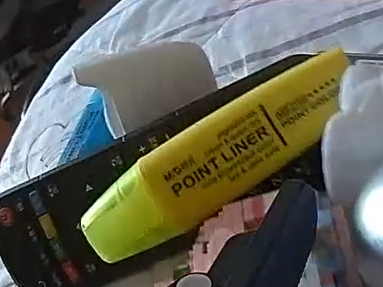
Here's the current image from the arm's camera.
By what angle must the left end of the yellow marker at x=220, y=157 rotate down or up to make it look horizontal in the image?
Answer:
turn it 35 degrees up
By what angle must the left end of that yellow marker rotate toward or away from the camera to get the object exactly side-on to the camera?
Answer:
turn it 3 degrees toward the camera
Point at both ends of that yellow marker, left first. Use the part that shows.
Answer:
x=93, y=249 and x=352, y=66
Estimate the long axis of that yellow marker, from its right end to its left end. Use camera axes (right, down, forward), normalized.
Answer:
(-0.82, 0.56, 0.09)
